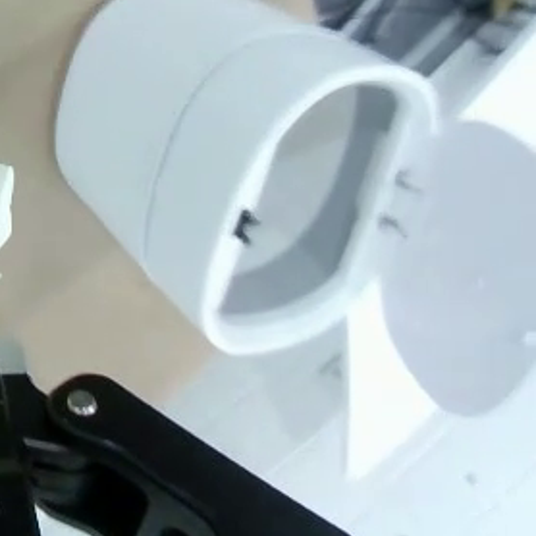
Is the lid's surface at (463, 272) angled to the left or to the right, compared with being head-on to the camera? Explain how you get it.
Normal (right, down, forward): (-0.86, -0.07, -0.51)
Result: left
